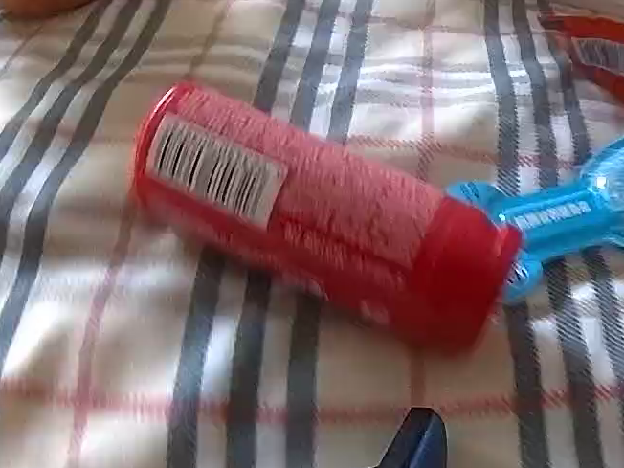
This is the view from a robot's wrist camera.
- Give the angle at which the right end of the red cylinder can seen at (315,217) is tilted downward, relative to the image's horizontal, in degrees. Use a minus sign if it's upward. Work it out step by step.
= Ends: right (493,306); left (141,125)
Result: 27
